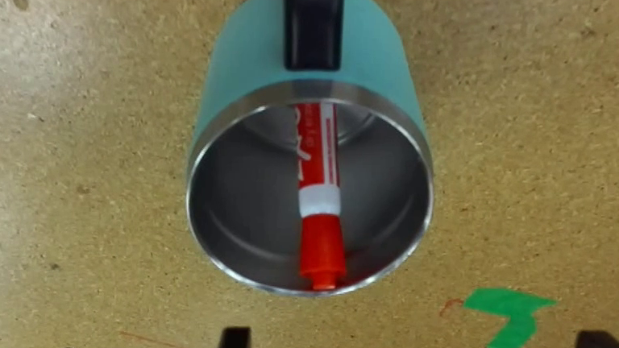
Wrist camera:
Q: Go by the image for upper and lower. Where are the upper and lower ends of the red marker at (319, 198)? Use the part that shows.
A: (314, 103) and (324, 289)
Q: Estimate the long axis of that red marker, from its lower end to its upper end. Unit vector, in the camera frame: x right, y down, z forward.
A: [-0.05, -0.96, 0.27]
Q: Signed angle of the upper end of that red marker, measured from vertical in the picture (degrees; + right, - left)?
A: -3
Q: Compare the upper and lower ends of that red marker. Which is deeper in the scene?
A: Upper
